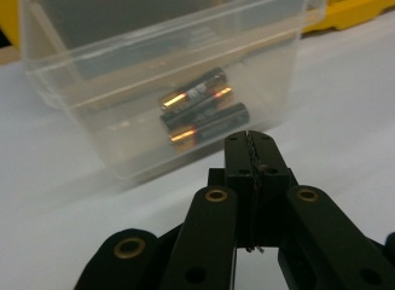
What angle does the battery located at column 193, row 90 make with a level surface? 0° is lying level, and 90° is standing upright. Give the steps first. Ends: right column 225, row 72; left column 161, row 109
Axis, left to right (right, down, forward): (0.86, -0.50, -0.08)
Up: (-0.14, -0.64, -0.75)
Result: 15°.
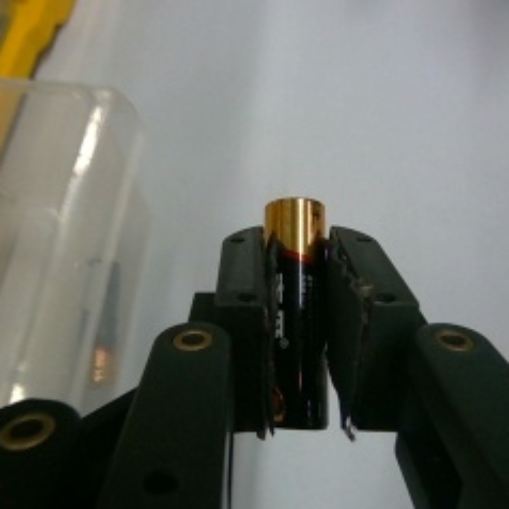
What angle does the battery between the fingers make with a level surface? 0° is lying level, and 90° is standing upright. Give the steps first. Ends: upper column 294, row 198; lower column 300, row 428
Axis, lower to upper (right, down, forward): (0.00, -0.97, 0.24)
Up: (-0.07, -0.37, -0.93)
Result: 8°.
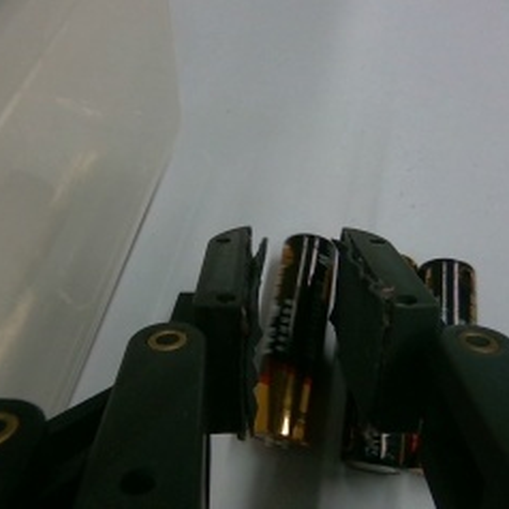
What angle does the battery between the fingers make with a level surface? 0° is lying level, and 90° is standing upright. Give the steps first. Ends: upper column 313, row 235; lower column 277, row 445
Axis, lower to upper (right, down, forward): (0.20, -0.90, 0.40)
Up: (0.00, -0.48, -0.88)
Result: 5°.
